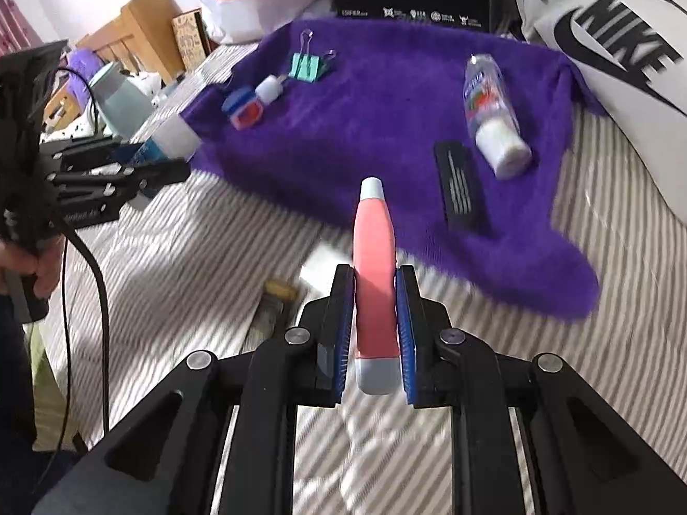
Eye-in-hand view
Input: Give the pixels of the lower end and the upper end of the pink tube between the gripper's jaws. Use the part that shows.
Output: 378,395 and 373,177
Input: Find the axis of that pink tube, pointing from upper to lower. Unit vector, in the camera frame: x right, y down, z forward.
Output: x=-0.01, y=0.96, z=-0.28
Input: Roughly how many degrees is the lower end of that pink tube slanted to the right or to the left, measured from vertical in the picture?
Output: 1° to the right
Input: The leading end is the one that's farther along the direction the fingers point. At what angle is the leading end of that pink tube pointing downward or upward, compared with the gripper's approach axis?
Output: 48° upward
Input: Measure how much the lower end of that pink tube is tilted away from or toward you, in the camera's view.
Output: 12° toward me
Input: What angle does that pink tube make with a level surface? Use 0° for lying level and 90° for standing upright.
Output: 7°
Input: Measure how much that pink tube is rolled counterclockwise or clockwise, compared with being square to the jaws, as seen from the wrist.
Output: 2° counterclockwise
